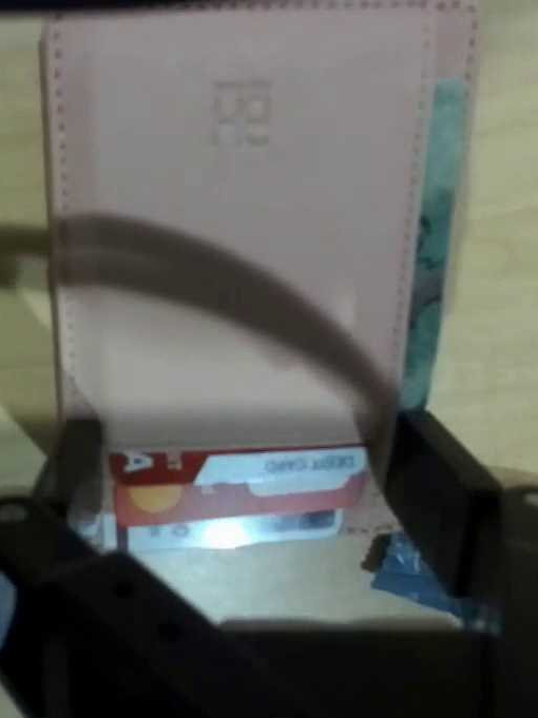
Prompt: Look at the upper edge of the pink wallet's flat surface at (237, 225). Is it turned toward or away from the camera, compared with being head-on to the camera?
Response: toward

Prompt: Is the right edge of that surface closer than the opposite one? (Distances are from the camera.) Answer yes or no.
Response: no

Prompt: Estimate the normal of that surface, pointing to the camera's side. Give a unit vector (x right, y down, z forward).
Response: (0.25, 0.32, -0.91)

